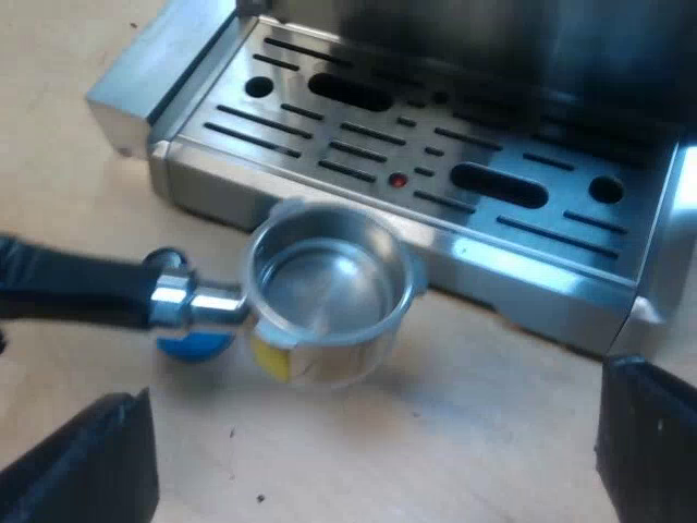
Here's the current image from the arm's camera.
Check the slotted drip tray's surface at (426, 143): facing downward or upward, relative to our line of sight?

up

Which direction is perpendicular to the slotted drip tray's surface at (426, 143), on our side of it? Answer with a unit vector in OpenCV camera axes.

(-0.07, -0.51, -0.86)

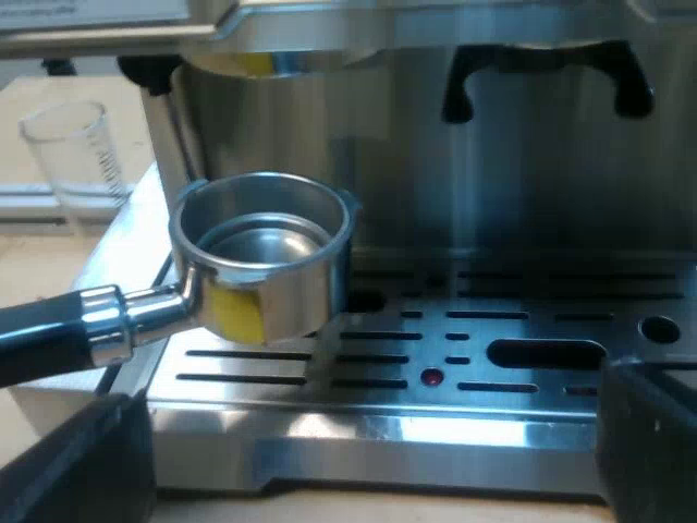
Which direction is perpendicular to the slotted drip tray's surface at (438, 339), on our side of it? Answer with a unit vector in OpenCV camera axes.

(-0.09, -0.76, -0.64)

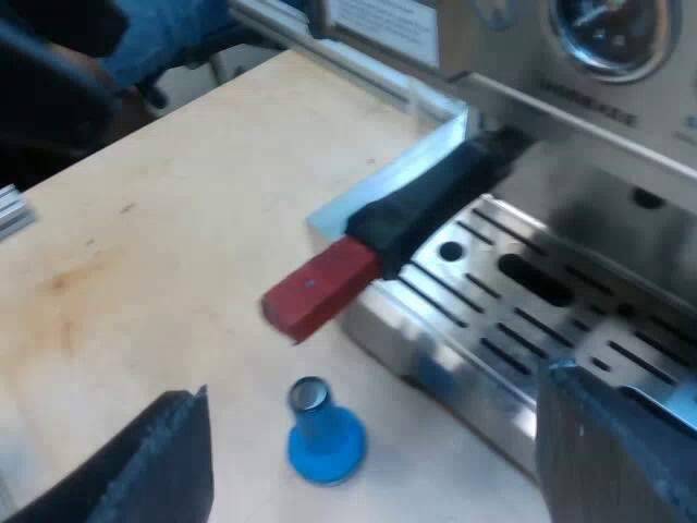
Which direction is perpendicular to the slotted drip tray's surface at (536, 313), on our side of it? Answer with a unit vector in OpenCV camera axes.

(-0.14, -0.66, -0.74)

